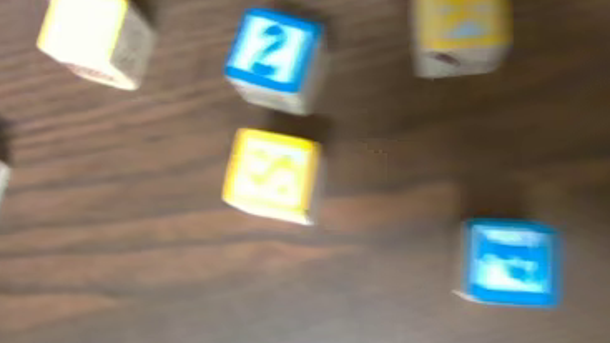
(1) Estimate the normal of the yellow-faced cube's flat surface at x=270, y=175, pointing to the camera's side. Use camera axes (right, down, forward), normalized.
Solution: (-0.16, -0.16, -0.97)
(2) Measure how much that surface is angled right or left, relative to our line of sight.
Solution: left by 13 deg
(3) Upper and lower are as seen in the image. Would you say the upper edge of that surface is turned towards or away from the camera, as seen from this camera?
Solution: away
